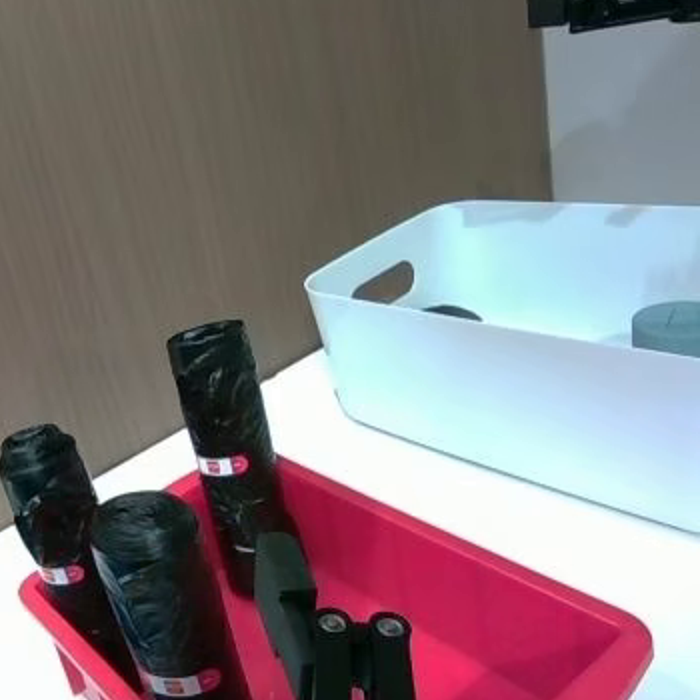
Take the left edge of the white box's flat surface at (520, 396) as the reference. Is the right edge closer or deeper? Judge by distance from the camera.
Closer.
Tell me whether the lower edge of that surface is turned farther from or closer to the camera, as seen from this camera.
Farther.
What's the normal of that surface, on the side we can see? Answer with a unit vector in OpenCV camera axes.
x=-0.62, y=0.49, z=-0.61
